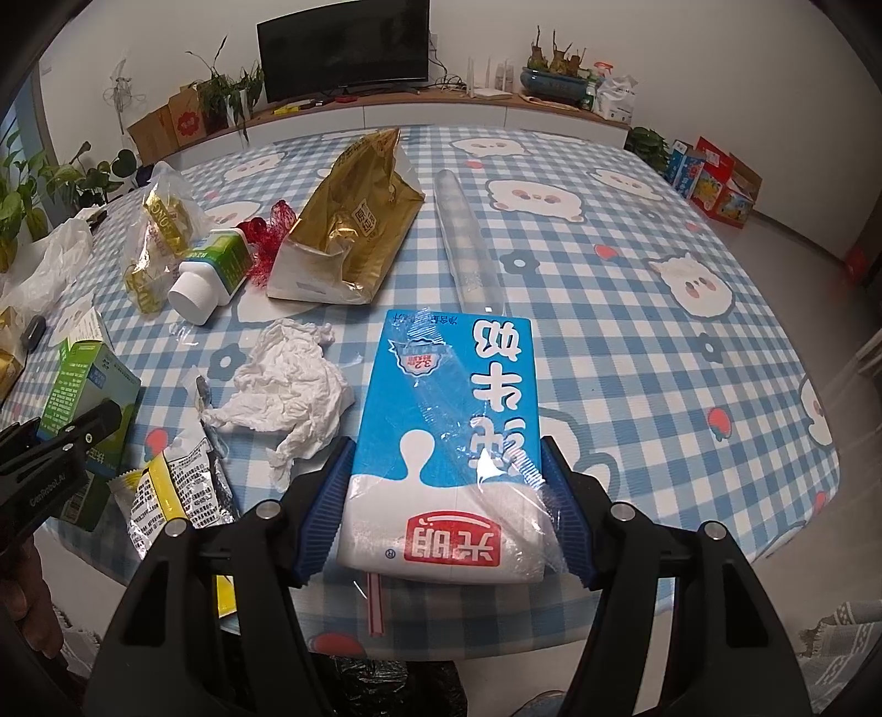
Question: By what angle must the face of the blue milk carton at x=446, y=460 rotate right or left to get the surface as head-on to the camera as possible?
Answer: 0°.

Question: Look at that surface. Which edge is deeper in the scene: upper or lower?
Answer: The upper edge.

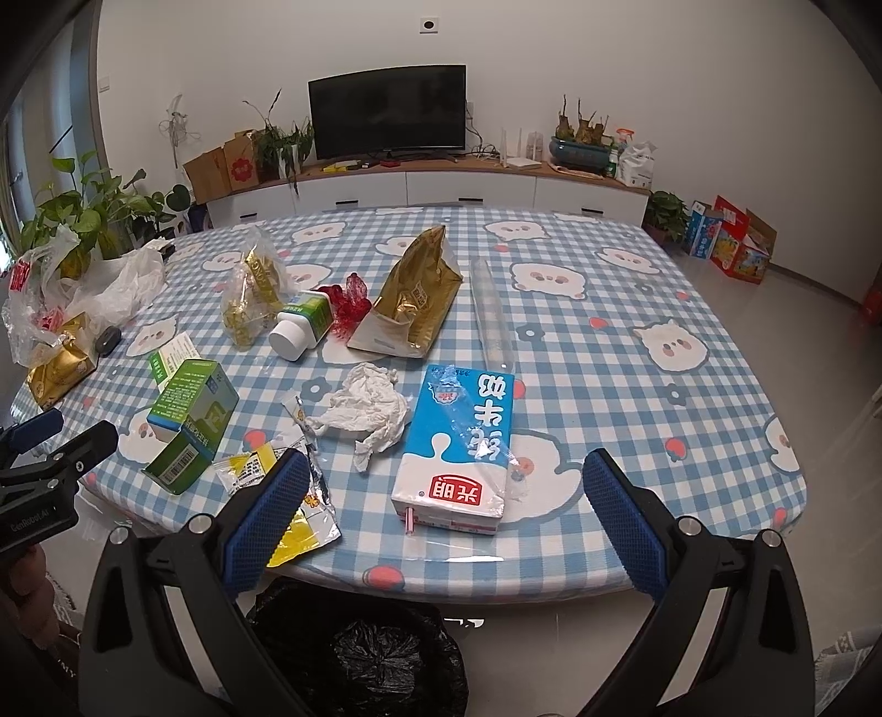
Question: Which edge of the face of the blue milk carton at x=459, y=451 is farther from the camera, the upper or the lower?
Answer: The upper edge.

